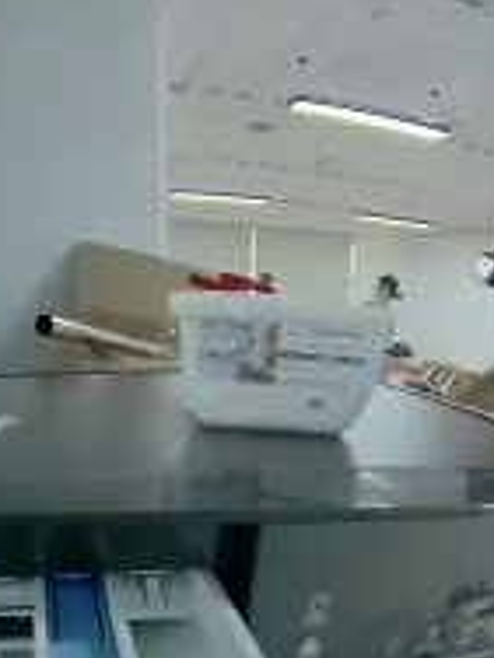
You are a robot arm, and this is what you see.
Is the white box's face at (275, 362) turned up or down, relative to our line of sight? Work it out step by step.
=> Normal (right, down, forward): x=0.04, y=0.08, z=-1.00
Result: Down
